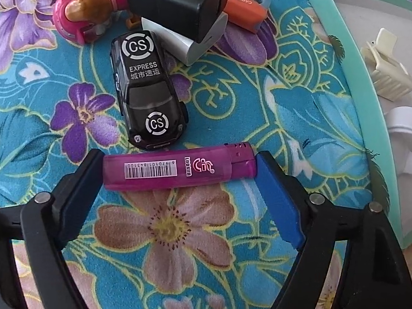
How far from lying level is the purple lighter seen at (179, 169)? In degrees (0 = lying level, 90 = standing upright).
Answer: 0°.
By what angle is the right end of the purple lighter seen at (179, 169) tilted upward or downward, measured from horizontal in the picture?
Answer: 6° upward.
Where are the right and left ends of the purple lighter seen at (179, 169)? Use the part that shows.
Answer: (256, 158) and (102, 174)
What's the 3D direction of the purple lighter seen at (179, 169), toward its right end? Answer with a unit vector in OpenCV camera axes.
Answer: (0.98, -0.12, 0.16)
